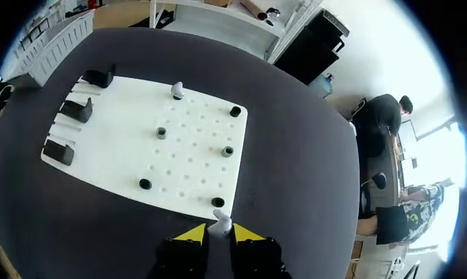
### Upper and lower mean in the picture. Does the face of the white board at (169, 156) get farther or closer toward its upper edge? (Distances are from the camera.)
farther

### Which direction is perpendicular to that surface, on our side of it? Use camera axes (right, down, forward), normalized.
[0.35, -0.37, -0.86]

